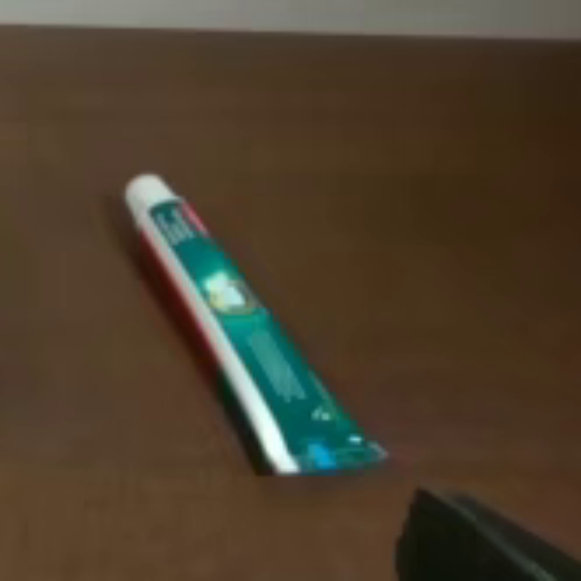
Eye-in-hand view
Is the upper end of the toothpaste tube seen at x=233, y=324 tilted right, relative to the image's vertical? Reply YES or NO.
NO
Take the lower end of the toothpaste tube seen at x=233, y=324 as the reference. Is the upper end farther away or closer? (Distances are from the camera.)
farther away
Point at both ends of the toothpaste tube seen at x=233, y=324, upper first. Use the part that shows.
x=136, y=179 and x=338, y=482
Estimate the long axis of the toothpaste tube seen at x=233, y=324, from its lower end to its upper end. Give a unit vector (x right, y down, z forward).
(-0.45, -0.65, 0.61)
